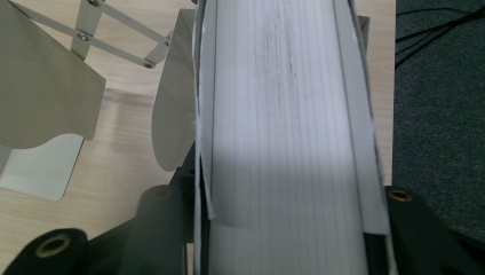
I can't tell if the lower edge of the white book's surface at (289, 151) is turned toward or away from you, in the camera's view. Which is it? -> toward
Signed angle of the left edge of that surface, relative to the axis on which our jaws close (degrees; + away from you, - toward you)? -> 3
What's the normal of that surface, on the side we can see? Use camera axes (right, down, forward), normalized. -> (-0.04, -0.24, -0.97)
